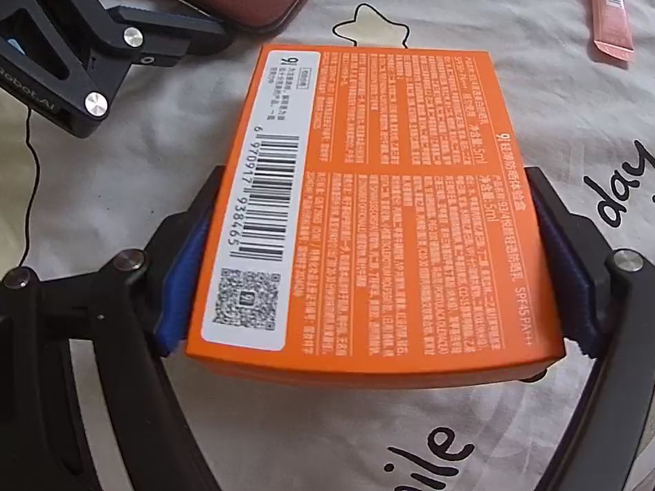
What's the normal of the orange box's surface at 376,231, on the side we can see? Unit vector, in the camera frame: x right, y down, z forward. [-0.03, -0.44, -0.90]
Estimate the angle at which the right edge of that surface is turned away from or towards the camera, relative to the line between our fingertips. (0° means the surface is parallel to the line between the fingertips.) Away from the camera by 3°.
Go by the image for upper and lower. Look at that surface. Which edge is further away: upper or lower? The upper edge.
